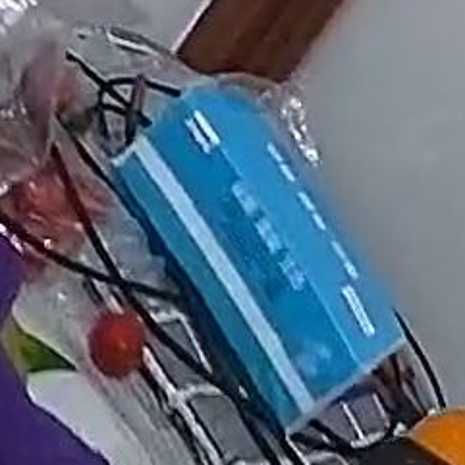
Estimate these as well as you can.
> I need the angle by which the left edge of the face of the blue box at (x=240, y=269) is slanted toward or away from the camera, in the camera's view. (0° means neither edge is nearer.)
23 deg away
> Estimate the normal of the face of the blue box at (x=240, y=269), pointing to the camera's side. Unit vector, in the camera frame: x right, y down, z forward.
x=-0.39, y=0.11, z=-0.92
